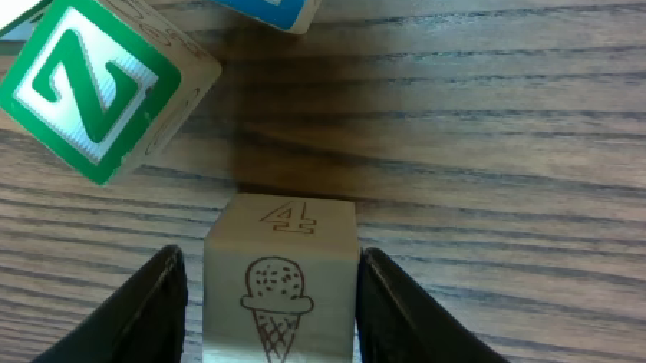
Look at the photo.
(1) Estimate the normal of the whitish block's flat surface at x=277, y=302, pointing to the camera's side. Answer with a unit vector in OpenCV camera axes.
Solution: [-0.01, 0.21, -0.98]
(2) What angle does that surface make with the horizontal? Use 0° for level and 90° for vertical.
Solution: 4 deg
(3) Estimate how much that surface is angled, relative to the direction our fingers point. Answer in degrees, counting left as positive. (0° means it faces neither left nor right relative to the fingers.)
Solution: 8
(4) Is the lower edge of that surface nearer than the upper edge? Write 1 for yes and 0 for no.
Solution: 0
